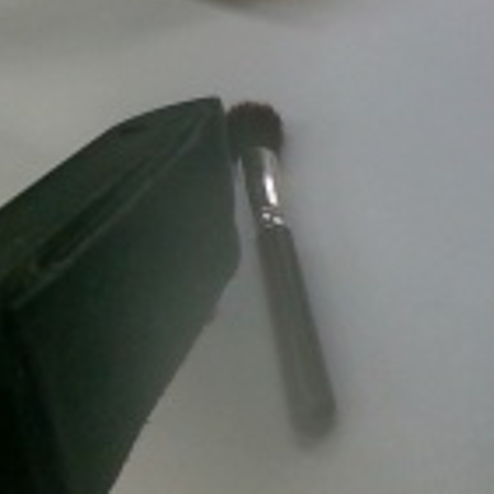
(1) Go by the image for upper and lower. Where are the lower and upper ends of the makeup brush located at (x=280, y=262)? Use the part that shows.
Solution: (x=316, y=434) and (x=247, y=101)
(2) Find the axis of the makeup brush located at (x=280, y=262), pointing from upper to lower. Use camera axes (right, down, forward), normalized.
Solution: x=0.13, y=0.70, z=-0.70
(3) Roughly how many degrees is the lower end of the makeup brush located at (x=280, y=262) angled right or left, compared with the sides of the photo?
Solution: right by 12°
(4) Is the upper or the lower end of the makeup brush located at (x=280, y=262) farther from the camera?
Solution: the upper end
